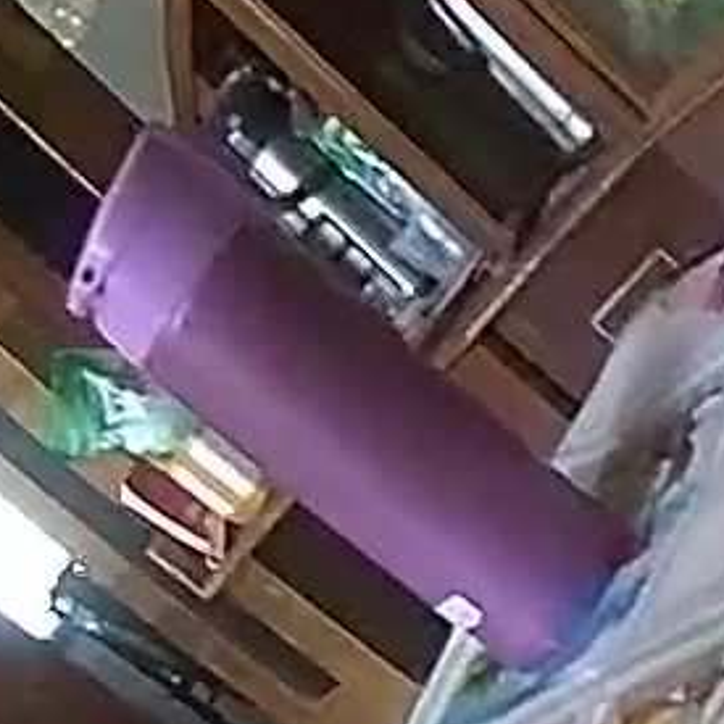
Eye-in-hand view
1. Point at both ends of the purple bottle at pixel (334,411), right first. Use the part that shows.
(587,624) and (94,193)
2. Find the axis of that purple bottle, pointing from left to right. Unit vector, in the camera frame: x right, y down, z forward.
x=0.77, y=0.64, z=0.06
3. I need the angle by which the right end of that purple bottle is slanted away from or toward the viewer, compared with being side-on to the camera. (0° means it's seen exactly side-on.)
away from the viewer by 4 deg
